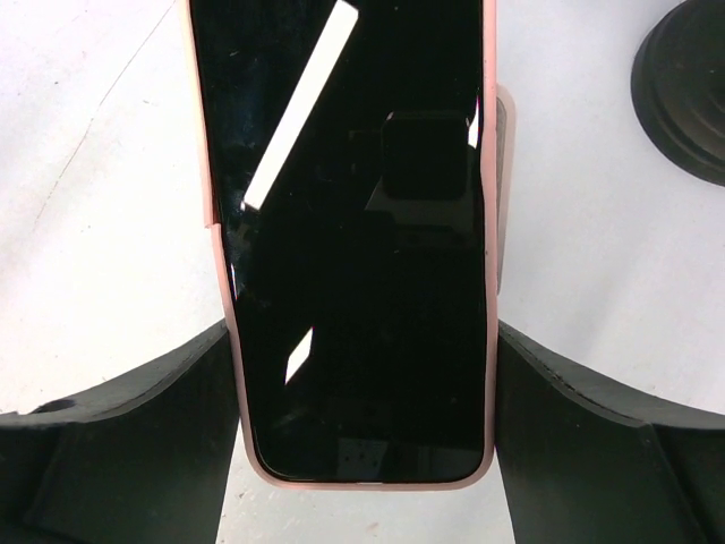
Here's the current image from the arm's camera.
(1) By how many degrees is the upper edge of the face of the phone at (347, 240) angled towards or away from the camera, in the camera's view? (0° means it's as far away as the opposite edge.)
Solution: 6° towards the camera.
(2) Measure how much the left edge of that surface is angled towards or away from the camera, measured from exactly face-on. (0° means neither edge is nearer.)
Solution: 4° away from the camera.
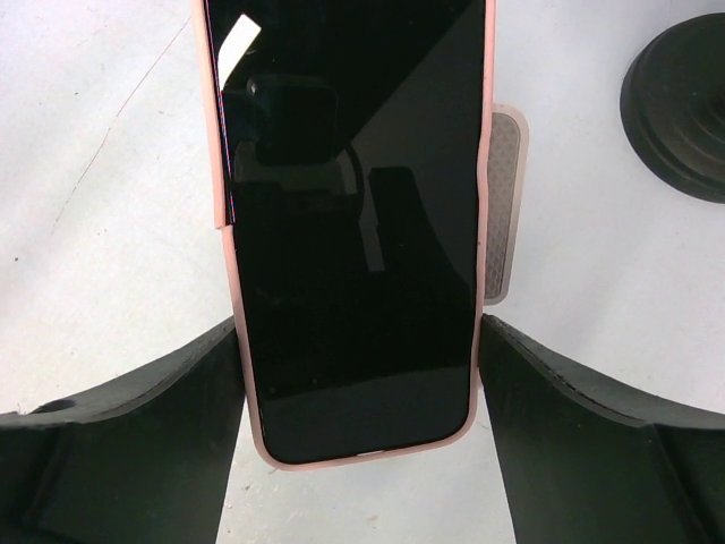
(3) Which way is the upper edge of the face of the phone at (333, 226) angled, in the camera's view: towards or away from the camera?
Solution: Towards the camera.
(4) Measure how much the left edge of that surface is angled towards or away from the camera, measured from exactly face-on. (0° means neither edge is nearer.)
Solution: 4° towards the camera.
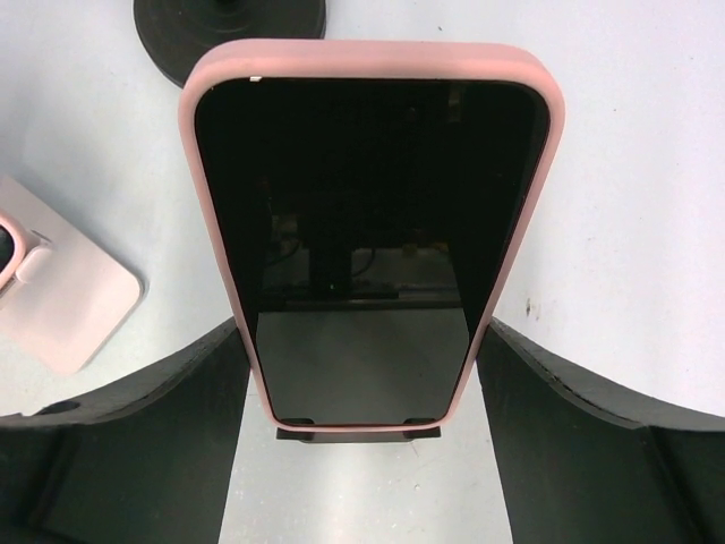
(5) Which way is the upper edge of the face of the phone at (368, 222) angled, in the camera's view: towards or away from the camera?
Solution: Towards the camera.
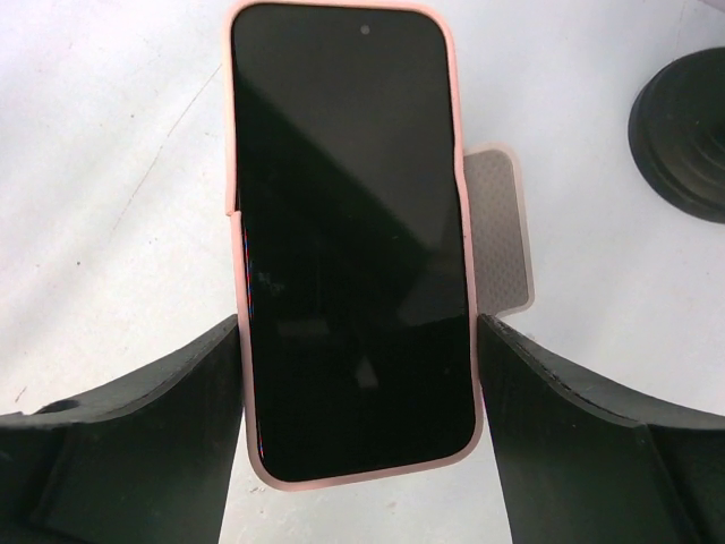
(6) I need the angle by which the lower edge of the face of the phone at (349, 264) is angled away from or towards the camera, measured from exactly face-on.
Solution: 3° towards the camera.
